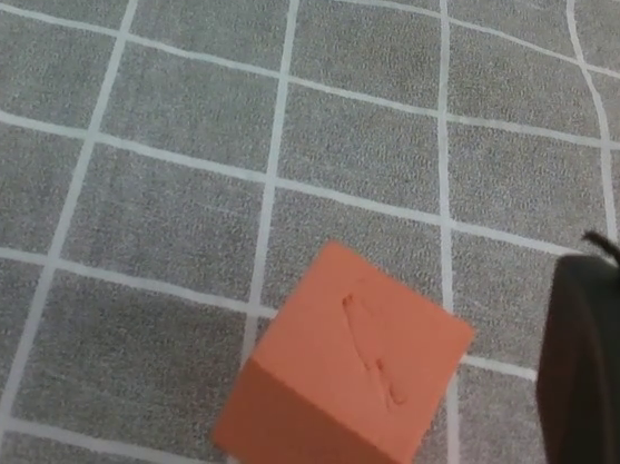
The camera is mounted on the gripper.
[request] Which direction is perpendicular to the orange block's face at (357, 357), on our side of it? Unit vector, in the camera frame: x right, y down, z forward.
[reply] [0.30, -0.55, -0.78]
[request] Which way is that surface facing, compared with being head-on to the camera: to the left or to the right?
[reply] To the right.
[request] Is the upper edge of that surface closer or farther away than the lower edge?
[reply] Farther away.
